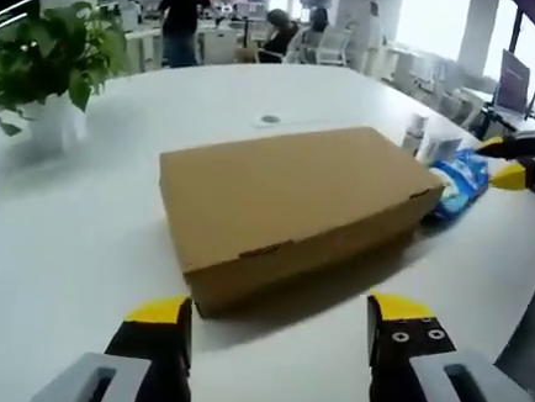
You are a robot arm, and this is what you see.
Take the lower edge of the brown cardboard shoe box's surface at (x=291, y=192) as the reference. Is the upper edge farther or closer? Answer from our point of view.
Farther.

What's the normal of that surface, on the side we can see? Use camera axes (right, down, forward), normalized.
x=0.07, y=-0.74, z=-0.67

